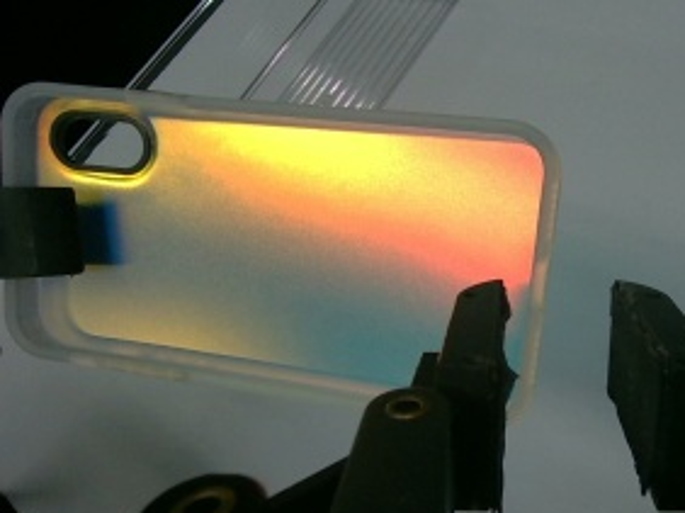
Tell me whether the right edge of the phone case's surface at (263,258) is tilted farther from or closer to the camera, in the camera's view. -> closer
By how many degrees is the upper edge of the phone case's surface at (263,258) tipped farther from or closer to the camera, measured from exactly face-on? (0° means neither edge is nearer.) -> 8° closer
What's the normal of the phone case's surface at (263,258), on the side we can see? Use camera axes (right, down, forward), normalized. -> x=-0.36, y=0.11, z=-0.93
